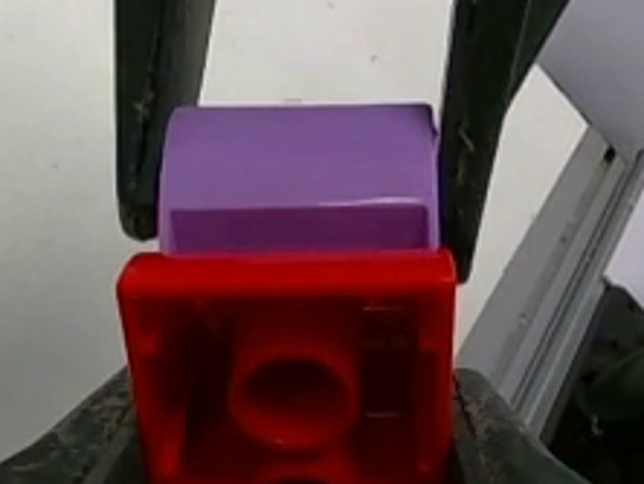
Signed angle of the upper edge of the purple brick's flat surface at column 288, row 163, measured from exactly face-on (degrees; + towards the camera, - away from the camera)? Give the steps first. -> Normal (right, down, forward): (-0.01, -0.51, -0.86)
Result: -35
